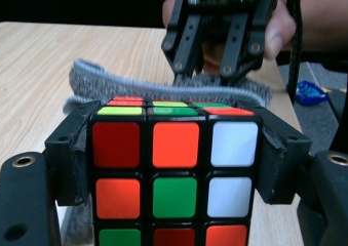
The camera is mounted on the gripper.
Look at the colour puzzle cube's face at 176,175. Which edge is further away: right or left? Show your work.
Normal (right, down, forward): (0.13, 0.17, -0.98)
Result: The right edge.

